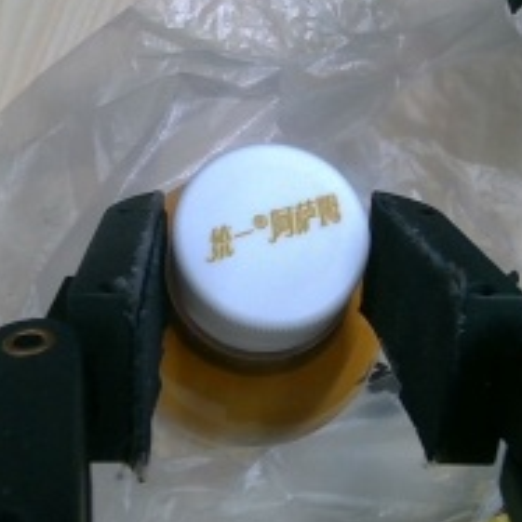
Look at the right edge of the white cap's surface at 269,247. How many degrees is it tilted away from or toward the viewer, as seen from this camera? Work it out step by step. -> Normal (right, down, forward): [0.11, -0.25, -0.96]
Result: away from the viewer by 7 degrees
